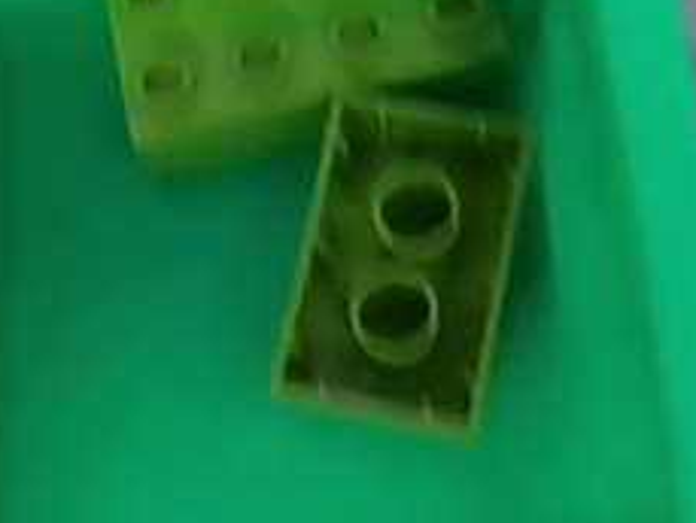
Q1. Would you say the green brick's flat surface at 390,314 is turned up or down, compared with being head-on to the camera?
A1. Up

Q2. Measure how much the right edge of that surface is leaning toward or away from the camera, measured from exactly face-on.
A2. Toward by 5°

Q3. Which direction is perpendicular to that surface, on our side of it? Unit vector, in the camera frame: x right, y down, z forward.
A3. [-0.12, -0.20, -0.97]

